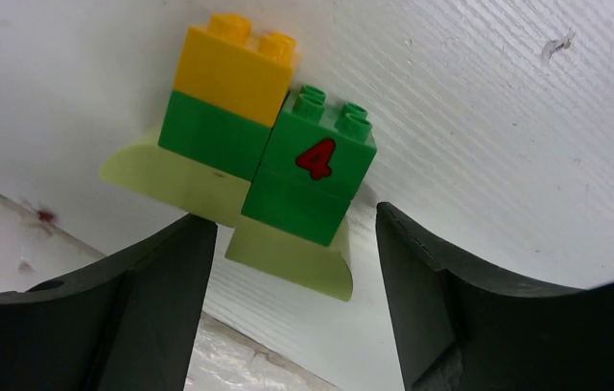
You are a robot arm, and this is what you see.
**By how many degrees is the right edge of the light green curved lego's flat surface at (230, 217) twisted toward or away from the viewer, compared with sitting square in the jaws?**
toward the viewer by 2°

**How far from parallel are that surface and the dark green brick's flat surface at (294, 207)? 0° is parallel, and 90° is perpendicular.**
2°

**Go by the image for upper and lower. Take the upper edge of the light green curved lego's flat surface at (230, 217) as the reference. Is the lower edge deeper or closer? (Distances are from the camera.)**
deeper

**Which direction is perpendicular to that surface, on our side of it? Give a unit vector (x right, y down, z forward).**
(-0.04, 0.43, -0.90)

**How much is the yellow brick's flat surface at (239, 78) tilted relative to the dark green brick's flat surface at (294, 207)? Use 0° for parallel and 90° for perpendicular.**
1°

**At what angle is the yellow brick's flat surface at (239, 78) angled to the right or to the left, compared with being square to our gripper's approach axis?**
to the left by 3°

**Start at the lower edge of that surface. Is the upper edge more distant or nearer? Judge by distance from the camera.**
nearer

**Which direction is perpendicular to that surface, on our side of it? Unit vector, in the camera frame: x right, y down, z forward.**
(-0.05, 0.45, -0.89)

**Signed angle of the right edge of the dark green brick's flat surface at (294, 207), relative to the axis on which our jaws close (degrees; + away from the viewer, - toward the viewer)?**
-3

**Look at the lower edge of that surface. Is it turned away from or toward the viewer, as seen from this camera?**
away from the viewer

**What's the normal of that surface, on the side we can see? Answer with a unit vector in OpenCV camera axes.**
(-0.06, 0.45, -0.89)

